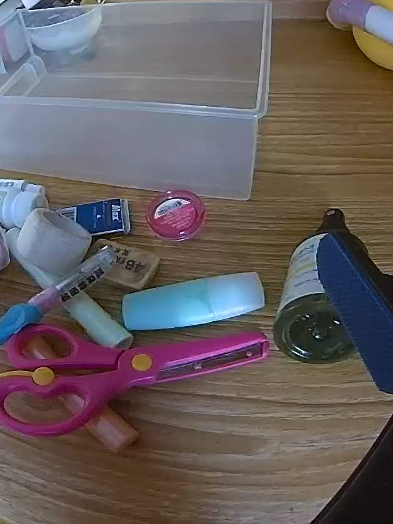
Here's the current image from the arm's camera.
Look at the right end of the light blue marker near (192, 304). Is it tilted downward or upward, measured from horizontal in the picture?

Up

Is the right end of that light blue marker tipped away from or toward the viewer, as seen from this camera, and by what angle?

Toward by 3 degrees

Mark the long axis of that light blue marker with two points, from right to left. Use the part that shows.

(263, 289) and (121, 315)

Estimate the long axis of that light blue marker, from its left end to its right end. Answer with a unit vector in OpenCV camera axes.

[0.98, -0.19, -0.03]

